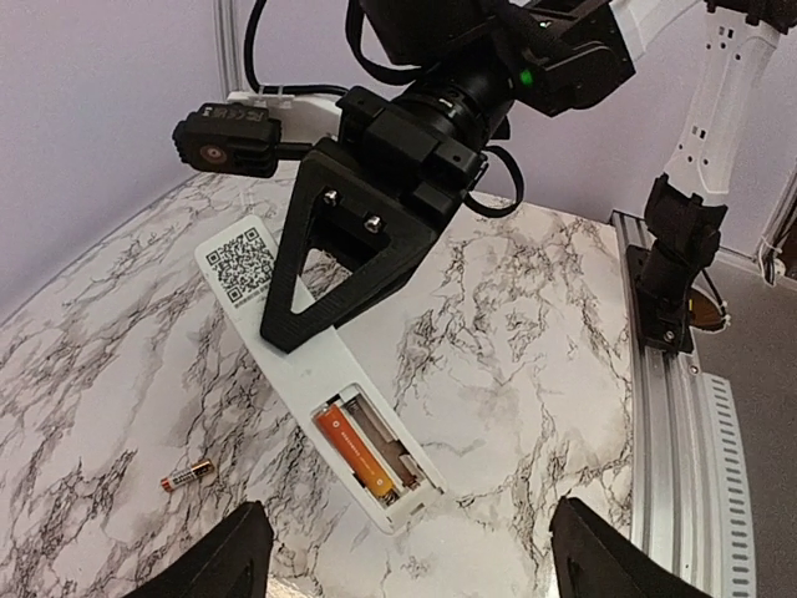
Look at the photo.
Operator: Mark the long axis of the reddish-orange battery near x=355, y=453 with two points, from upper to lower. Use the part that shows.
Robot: x=322, y=411 and x=389, y=494
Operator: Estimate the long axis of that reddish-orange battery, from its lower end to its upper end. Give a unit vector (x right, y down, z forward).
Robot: [-0.58, -0.81, 0.00]
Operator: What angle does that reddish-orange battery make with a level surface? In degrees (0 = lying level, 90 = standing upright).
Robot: 37 degrees
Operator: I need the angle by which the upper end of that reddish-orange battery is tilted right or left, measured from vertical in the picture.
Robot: 38 degrees left
